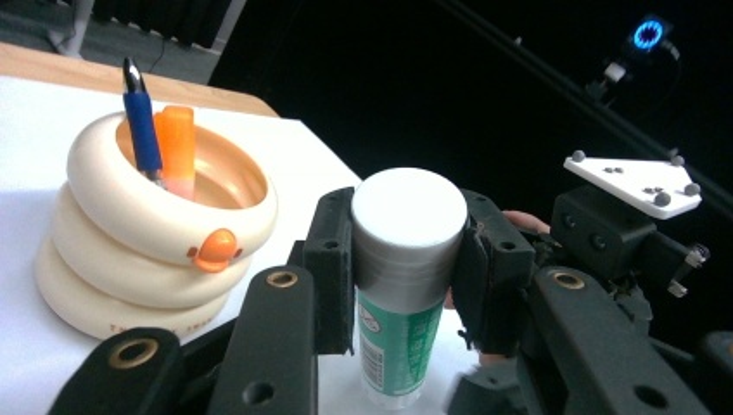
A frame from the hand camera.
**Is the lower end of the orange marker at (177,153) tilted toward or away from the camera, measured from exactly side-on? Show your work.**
Ends: lower (178,200); upper (176,105)
Axis, upper to lower (right, down, forward): (-0.14, 0.93, 0.33)
Result: away

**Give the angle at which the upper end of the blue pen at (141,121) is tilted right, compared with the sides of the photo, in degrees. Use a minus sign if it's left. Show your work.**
Ends: upper (129,57); lower (151,179)
Result: -10

